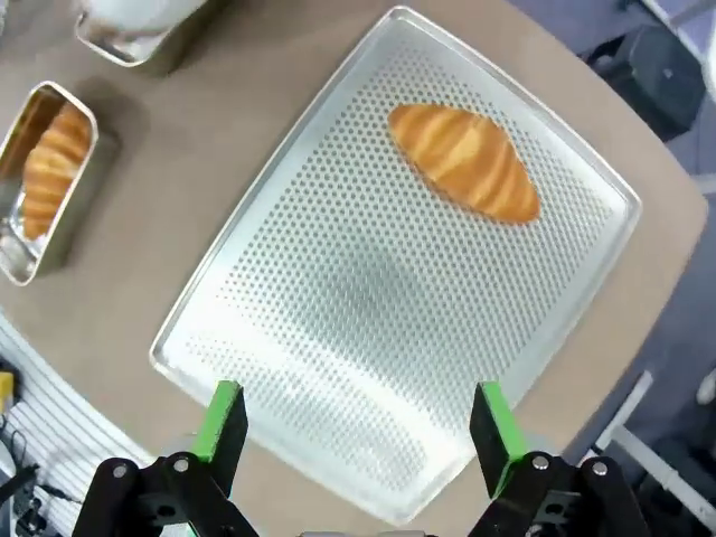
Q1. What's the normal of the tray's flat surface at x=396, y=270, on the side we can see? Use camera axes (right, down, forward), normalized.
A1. [-0.01, 0.08, -1.00]

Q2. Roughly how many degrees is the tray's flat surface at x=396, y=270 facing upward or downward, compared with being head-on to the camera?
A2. down by 5 deg

